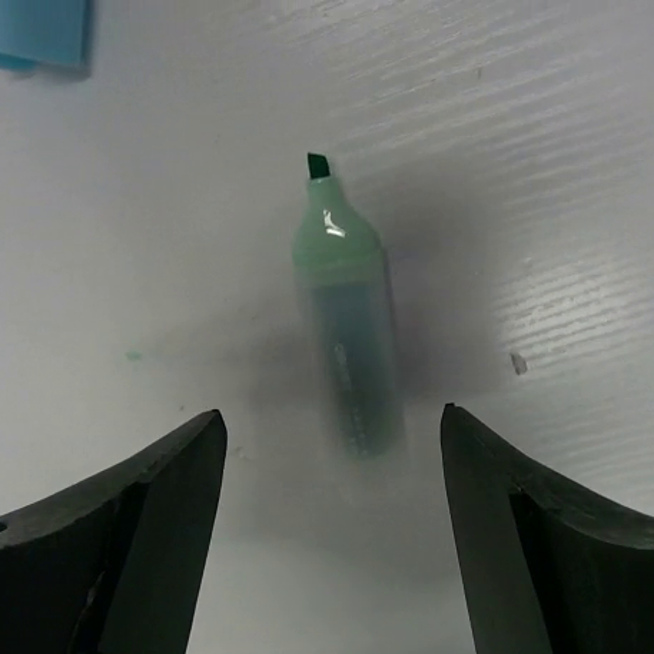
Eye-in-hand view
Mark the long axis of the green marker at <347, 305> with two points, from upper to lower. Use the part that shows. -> <313, 151> and <380, 454>
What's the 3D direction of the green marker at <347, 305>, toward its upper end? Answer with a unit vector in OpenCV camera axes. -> [-0.22, -0.91, -0.34]
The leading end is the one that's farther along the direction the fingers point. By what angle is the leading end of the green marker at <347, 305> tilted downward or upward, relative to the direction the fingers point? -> Up by 63°.
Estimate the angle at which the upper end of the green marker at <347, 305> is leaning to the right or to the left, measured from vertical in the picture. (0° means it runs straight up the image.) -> Left by 12°.
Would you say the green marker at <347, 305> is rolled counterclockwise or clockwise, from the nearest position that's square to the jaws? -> CCW.
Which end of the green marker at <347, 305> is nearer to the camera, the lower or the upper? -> Upper.
